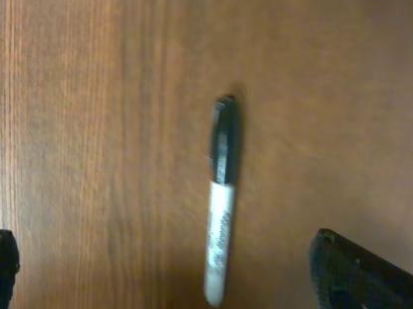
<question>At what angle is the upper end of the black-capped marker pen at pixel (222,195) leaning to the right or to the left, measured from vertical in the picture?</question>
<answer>to the right by 4 degrees</answer>
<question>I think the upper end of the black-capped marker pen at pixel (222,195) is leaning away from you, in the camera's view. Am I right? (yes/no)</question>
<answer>no</answer>
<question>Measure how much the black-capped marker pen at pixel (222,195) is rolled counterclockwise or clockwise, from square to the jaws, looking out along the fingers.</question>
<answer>clockwise by 1 degree</answer>
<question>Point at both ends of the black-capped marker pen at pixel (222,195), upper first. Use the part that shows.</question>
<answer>(229,96) and (214,305)</answer>
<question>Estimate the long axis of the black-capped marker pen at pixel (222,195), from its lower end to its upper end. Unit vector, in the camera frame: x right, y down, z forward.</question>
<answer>[0.06, -0.95, -0.30]</answer>
